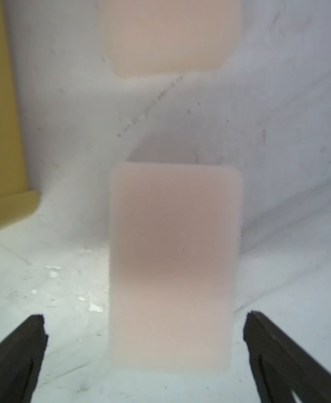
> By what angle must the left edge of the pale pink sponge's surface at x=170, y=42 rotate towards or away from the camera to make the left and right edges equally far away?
turn it 4° away from the camera
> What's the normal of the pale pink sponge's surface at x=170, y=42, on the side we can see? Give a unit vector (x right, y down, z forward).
(0.06, 0.12, -0.99)
